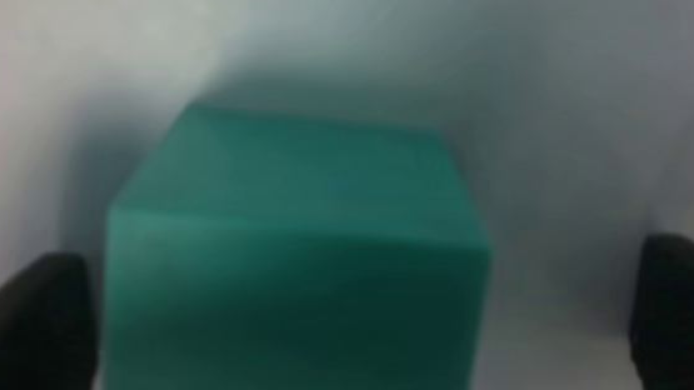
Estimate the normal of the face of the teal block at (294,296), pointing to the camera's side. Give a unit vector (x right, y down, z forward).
[0.03, 0.33, -0.94]
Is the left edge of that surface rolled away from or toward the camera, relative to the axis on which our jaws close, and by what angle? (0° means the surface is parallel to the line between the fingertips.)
0 degrees
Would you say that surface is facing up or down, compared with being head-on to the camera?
Down
